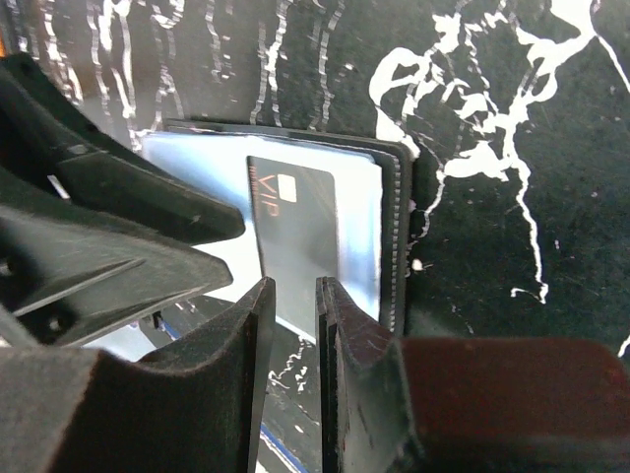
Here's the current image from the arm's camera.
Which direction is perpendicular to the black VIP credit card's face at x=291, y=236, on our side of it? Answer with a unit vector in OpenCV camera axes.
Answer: [-0.65, 0.39, -0.65]
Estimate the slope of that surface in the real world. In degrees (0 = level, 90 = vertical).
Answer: 2 degrees.
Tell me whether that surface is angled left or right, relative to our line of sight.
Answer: Left.
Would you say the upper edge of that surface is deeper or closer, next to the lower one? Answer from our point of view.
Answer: Closer.
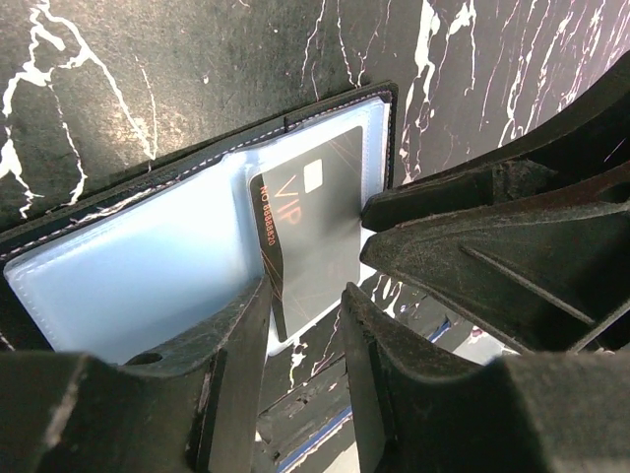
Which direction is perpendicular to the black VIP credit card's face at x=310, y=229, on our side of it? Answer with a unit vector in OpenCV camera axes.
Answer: [0.68, 0.40, -0.62]
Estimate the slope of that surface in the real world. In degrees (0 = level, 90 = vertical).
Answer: 2 degrees.
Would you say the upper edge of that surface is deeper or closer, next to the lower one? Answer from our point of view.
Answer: Closer.
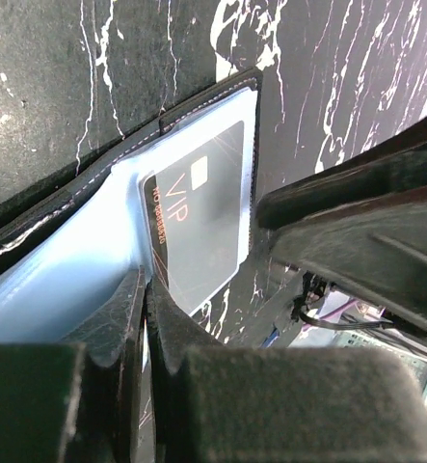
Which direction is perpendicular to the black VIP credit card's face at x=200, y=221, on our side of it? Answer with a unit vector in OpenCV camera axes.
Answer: [0.83, 0.33, -0.45]
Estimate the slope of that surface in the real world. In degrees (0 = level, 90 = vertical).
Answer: 3 degrees.
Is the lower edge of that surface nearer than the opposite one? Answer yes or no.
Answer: No.
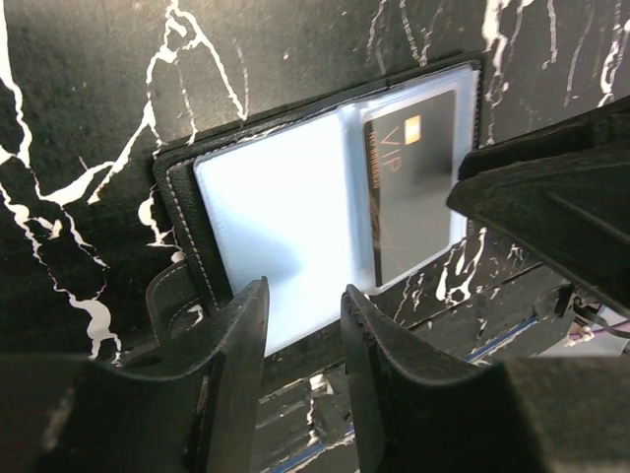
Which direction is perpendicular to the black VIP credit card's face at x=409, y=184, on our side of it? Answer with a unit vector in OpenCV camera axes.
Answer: [0.54, 0.39, -0.75]
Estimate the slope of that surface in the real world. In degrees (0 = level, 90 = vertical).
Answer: 1 degree.
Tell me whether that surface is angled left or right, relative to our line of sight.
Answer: Right.
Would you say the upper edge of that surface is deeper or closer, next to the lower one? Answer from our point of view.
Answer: Closer.
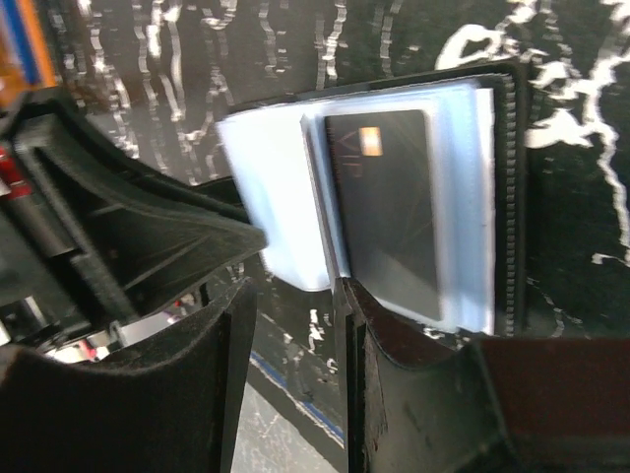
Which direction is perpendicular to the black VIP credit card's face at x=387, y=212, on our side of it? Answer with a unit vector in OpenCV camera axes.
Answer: [-0.74, 0.39, -0.55]
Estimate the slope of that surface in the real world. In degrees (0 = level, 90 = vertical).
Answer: 4 degrees.
